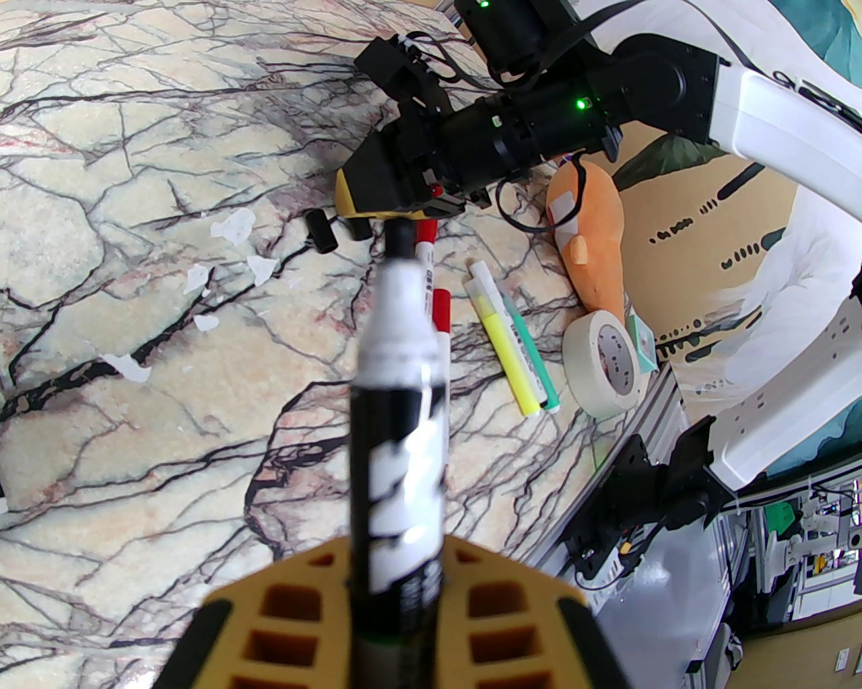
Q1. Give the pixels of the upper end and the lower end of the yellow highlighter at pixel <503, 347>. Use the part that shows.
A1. <471, 280> and <533, 414>

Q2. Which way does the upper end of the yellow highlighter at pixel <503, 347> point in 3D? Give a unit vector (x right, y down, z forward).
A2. x=-0.42, y=-0.91, z=0.04

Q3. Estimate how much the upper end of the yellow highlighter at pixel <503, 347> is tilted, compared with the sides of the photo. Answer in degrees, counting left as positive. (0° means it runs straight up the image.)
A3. 25

